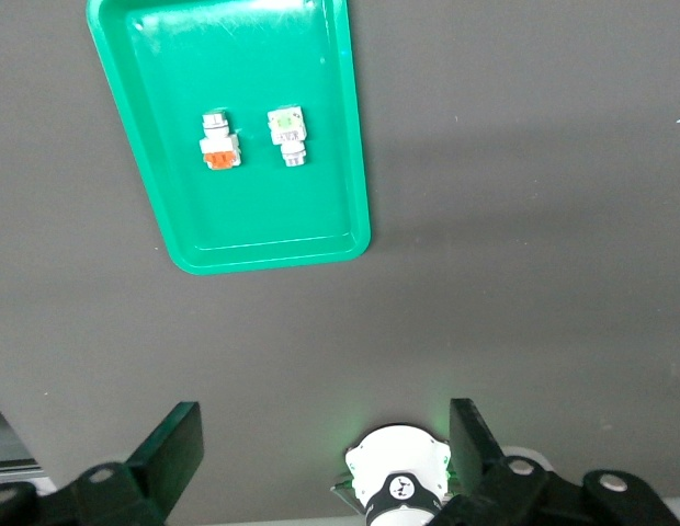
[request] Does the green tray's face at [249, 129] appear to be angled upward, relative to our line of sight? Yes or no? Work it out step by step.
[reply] Normal (right, down, forward): [-0.03, 0.45, -0.89]
Result: No
